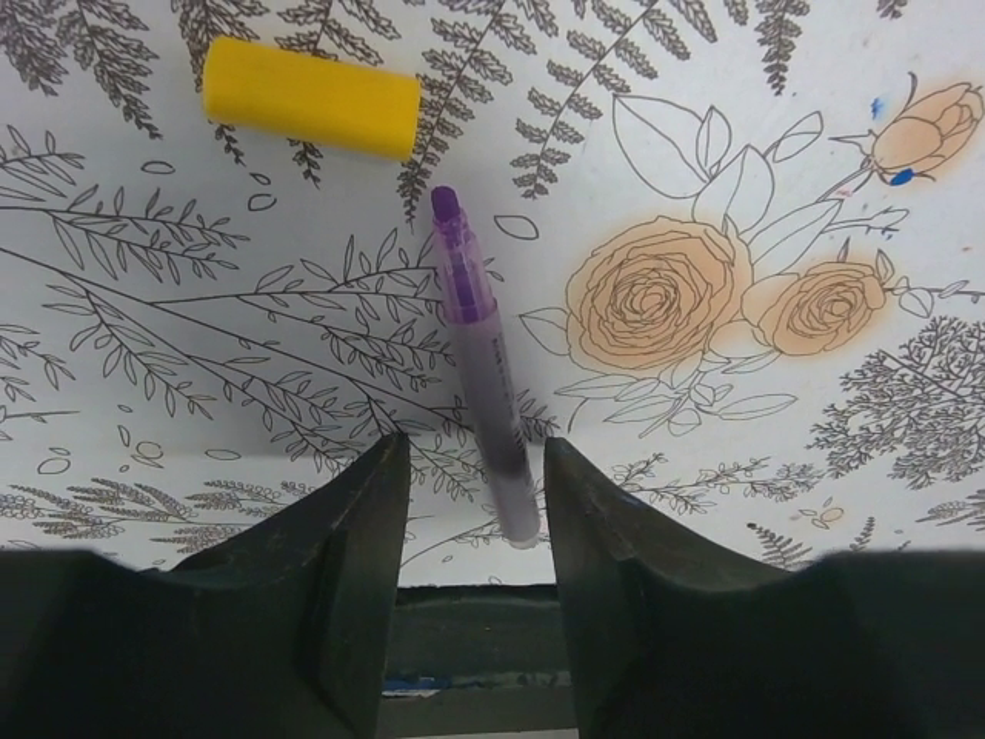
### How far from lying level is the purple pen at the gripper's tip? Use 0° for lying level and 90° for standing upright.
2°

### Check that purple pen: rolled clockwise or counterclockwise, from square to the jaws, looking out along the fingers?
CCW

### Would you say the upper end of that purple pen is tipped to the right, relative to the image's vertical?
no

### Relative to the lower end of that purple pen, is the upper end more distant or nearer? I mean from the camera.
nearer

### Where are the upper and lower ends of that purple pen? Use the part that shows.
(442, 186) and (527, 547)

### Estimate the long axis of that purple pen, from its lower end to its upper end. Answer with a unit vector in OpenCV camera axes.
x=-0.17, y=-0.75, z=-0.64

